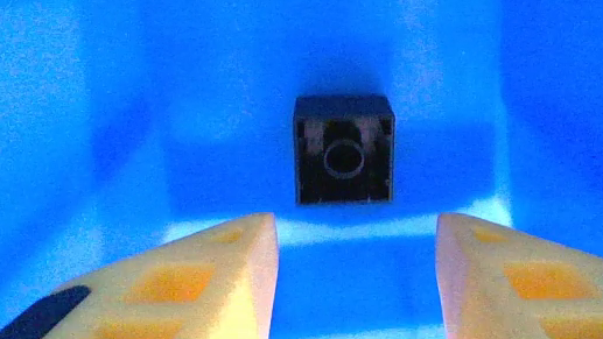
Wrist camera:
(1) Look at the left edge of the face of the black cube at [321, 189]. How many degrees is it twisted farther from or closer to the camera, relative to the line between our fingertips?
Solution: closer to the camera by 5°
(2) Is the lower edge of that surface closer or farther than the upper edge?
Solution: farther
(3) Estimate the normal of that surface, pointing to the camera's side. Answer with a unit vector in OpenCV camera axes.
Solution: [-0.02, 0.46, -0.89]
